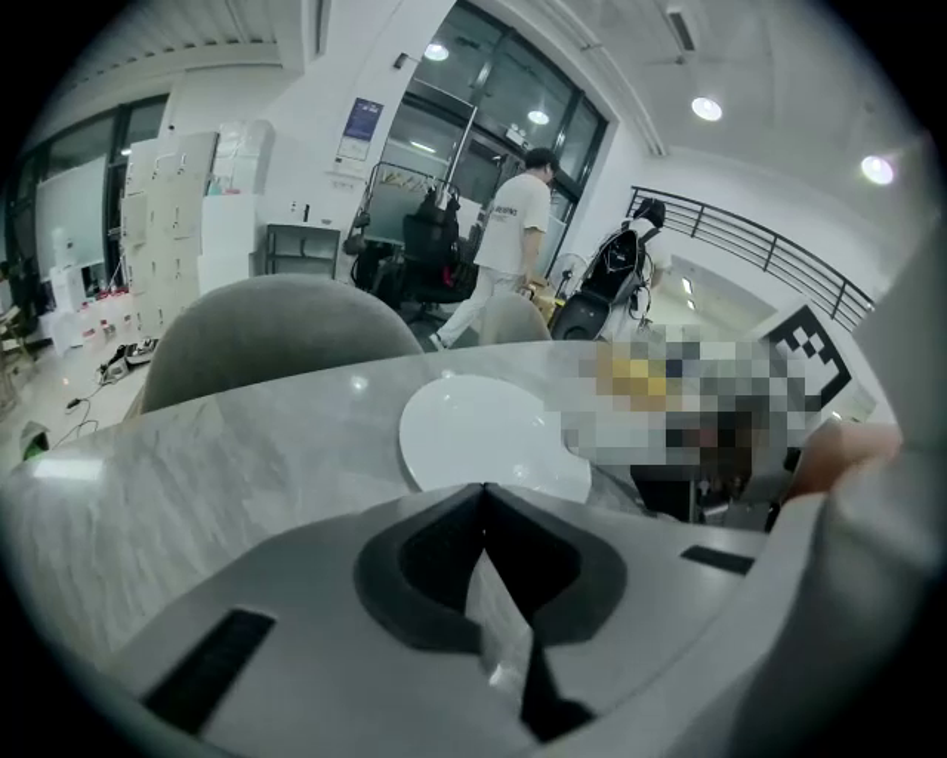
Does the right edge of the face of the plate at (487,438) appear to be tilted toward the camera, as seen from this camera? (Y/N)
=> N
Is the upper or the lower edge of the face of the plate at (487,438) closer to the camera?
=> Lower
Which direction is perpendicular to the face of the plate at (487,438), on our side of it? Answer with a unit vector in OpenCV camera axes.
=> [0.32, -0.73, -0.60]
